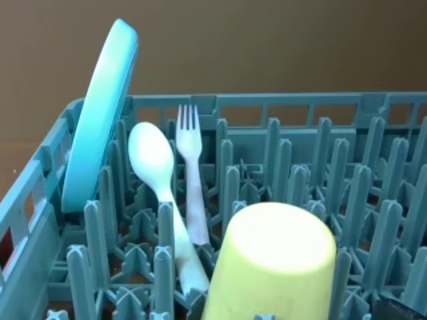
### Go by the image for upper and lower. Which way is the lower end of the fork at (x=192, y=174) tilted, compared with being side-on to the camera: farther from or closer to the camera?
closer

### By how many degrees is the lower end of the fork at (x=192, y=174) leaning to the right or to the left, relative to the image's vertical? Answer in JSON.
{"direction": "right", "degrees": 5}

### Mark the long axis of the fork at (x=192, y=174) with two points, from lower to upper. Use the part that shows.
(x=198, y=245) and (x=186, y=105)

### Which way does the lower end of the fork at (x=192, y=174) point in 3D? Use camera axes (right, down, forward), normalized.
x=0.10, y=0.89, z=-0.45

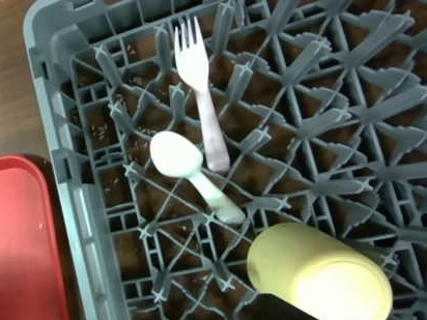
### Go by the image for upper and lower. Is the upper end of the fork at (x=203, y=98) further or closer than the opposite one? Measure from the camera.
closer

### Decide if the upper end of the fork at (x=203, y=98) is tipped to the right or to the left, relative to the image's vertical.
left

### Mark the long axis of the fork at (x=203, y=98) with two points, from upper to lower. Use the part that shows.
(x=182, y=20) and (x=222, y=172)

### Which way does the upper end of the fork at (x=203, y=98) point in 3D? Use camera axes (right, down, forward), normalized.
x=-0.22, y=-0.82, z=-0.52

